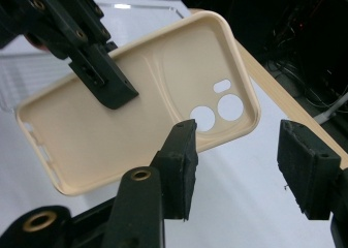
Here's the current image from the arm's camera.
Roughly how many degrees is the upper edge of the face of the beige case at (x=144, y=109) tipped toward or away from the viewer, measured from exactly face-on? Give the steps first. Normal (right, down, forward): x=-0.26, y=0.16, z=-0.95
Result: Toward the viewer by 6 degrees
